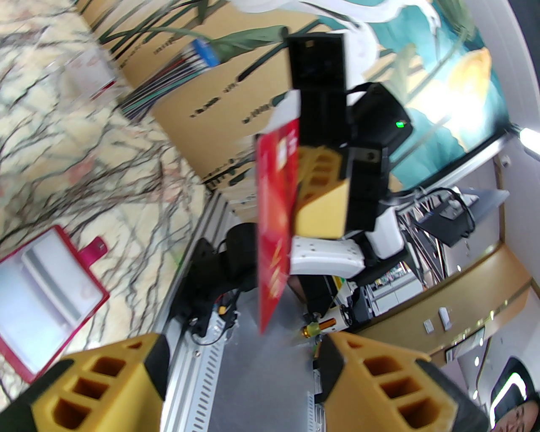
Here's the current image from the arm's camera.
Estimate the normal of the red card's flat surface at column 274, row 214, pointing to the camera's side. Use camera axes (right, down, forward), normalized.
x=0.93, y=0.14, z=-0.33

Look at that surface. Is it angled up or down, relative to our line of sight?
Down.

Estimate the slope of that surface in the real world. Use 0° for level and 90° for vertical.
35 degrees.

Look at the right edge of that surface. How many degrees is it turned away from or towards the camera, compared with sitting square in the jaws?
Away by 62 degrees.

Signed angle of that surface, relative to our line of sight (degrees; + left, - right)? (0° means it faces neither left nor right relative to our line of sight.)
-72

